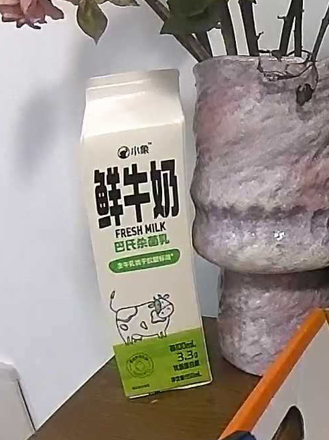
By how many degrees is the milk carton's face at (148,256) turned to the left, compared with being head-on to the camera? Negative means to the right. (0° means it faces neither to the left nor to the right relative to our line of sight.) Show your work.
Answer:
Normal (right, down, forward): [0.04, 0.23, -0.97]
Result: -1
